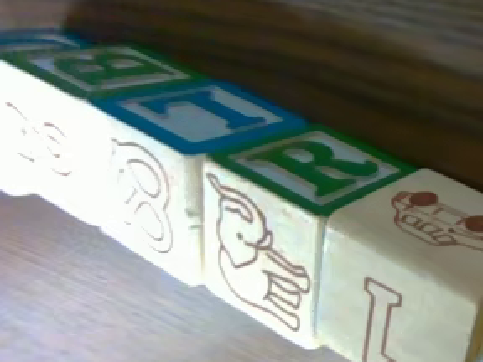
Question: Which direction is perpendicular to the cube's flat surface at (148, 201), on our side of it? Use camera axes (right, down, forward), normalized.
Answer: x=-0.72, y=0.32, z=-0.62

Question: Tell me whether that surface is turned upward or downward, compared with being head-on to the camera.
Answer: downward

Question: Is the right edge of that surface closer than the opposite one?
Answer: yes

